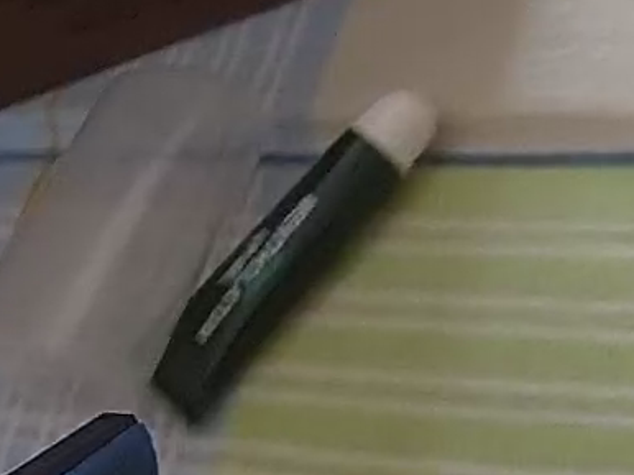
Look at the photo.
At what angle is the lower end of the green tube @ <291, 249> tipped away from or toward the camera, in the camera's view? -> 5 degrees toward
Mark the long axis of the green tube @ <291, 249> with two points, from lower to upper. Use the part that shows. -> <163, 401> and <421, 99>
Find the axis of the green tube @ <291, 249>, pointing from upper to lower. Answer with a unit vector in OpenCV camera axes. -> [-0.65, 0.75, -0.11]
